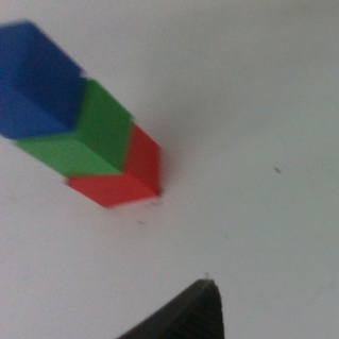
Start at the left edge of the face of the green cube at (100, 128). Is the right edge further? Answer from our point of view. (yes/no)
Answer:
yes
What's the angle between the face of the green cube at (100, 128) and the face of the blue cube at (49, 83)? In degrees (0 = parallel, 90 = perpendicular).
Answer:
1°
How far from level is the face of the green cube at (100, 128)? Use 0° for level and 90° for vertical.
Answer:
86°
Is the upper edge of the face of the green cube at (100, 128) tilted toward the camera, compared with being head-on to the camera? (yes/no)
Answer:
no
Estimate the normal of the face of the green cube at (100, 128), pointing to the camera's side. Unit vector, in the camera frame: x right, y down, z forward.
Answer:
[0.86, -0.13, -0.50]
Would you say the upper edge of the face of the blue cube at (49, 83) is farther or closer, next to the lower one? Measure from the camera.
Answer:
farther
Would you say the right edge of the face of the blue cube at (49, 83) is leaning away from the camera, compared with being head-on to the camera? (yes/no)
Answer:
yes
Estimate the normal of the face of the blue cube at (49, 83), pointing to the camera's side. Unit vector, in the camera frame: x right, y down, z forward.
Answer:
[0.86, -0.15, -0.49]
